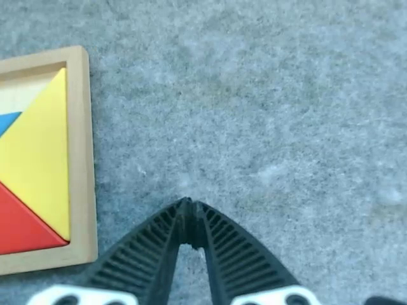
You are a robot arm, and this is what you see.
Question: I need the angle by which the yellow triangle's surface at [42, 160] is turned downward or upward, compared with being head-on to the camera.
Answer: Up by 15°

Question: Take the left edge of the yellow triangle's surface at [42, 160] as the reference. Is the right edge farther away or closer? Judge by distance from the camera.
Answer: Closer

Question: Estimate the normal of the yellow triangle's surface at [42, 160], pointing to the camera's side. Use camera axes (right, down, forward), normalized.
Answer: (-0.09, -0.24, -0.97)

